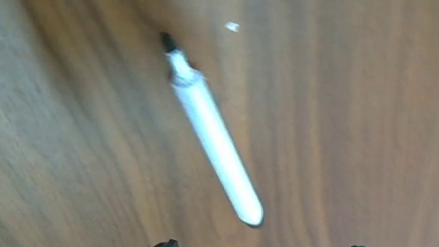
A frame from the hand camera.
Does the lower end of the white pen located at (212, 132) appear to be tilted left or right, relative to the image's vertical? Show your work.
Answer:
Ends: lower (257, 226); upper (163, 32)
Result: Right.
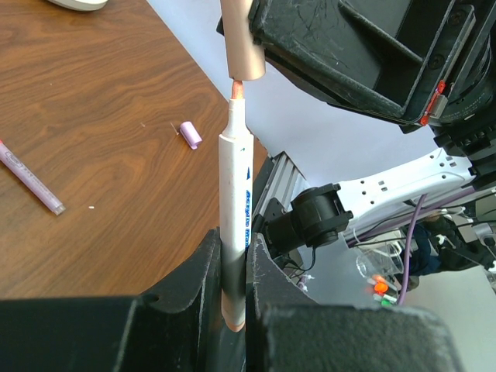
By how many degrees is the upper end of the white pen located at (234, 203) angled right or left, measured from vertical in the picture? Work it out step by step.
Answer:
Ends: upper (237, 81); lower (232, 331)
Result: 1 degree right.
